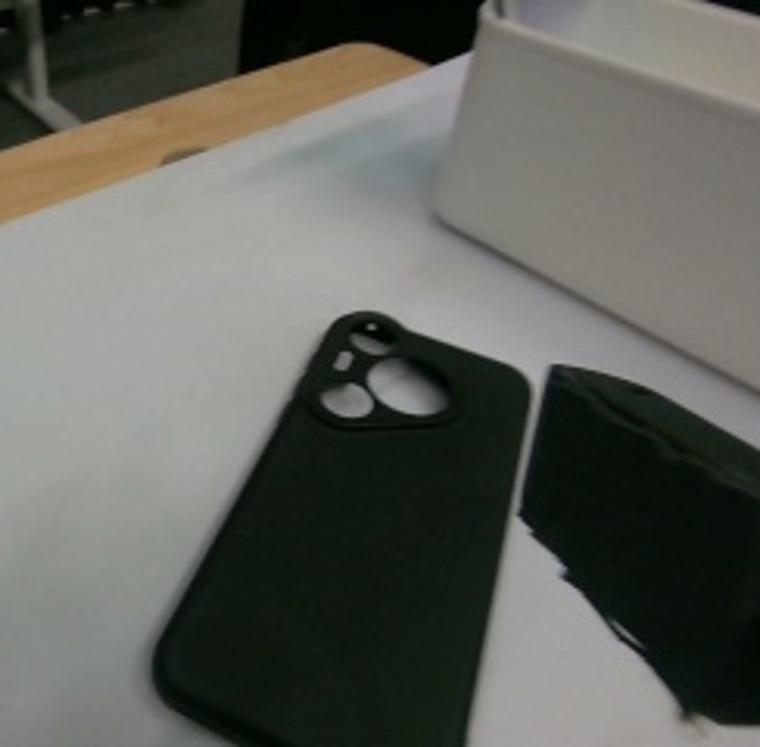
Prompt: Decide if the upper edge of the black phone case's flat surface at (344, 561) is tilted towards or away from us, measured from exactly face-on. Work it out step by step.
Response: Normal (right, down, forward): x=0.25, y=-0.69, z=-0.68
Result: Away

